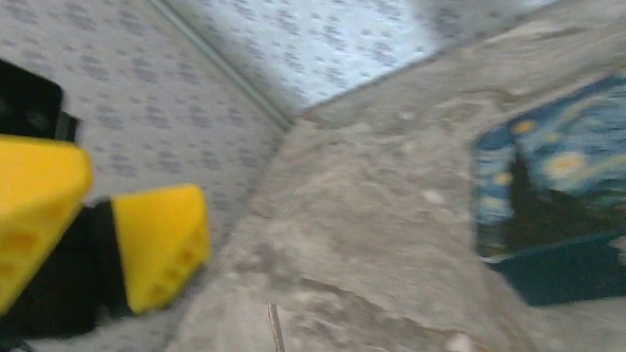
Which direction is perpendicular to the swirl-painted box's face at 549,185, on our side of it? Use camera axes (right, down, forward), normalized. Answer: (-0.68, -0.59, -0.44)
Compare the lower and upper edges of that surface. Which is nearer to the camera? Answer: the lower edge
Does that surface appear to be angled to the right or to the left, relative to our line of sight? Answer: to the left
